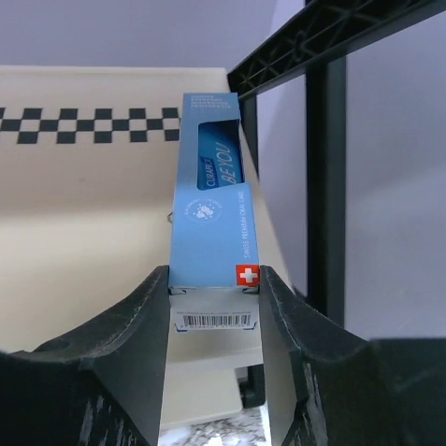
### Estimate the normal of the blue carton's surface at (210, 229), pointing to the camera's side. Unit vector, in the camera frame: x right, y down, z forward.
(0.01, -0.70, -0.71)

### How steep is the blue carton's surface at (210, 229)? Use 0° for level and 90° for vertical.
11 deg

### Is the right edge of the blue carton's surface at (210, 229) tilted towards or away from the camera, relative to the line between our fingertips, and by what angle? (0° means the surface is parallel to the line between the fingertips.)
2 deg away

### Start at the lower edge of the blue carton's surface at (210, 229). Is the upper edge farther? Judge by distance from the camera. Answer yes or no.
yes

